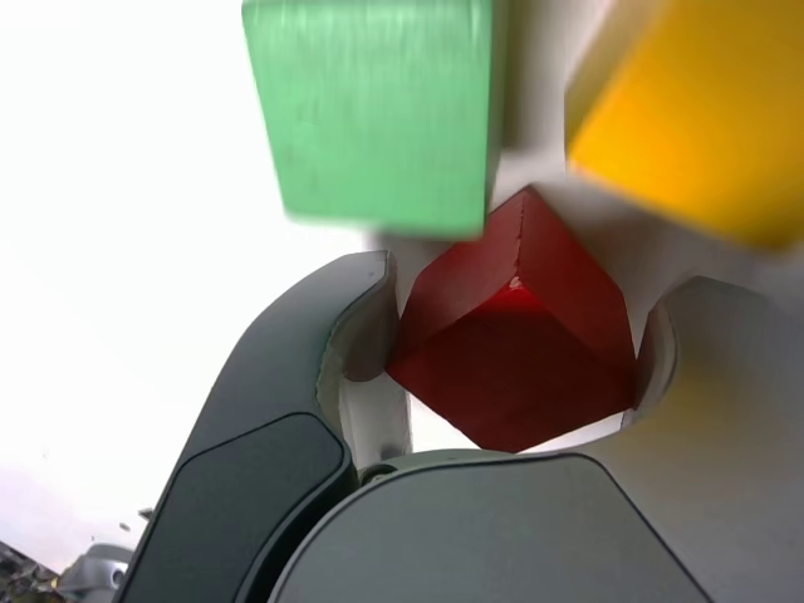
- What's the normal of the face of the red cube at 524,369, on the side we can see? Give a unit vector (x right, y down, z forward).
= [-0.23, 0.61, -0.76]
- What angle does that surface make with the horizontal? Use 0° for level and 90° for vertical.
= 1 degree.
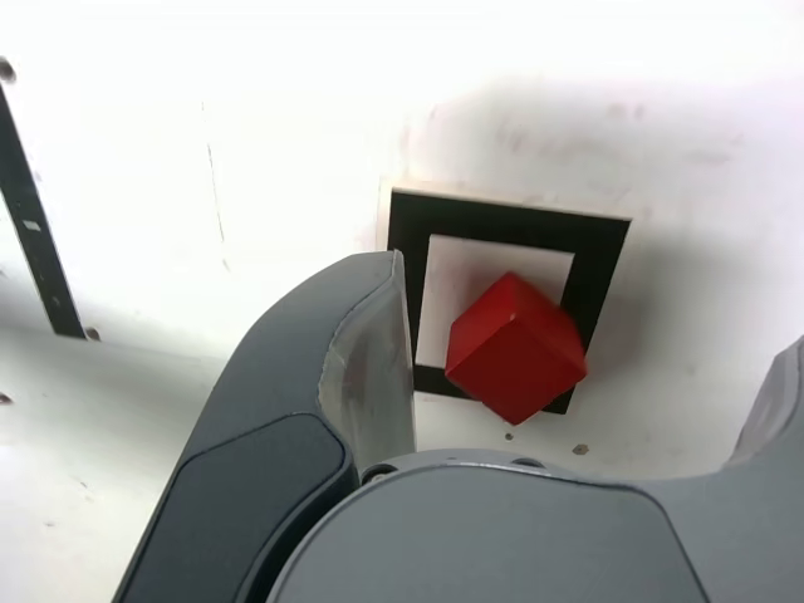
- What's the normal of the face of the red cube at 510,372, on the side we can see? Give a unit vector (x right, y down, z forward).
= [-0.16, 0.51, -0.84]
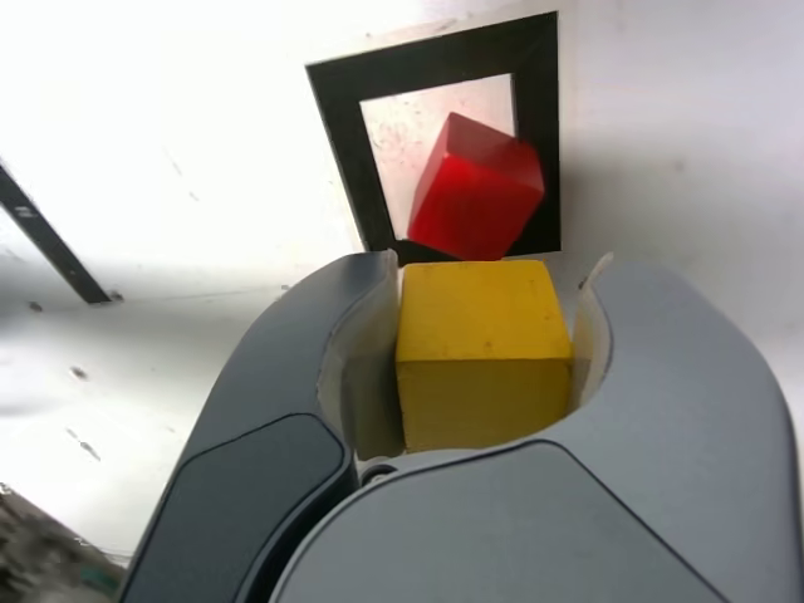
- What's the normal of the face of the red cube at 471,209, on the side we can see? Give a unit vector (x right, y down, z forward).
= [-0.11, 0.68, -0.72]
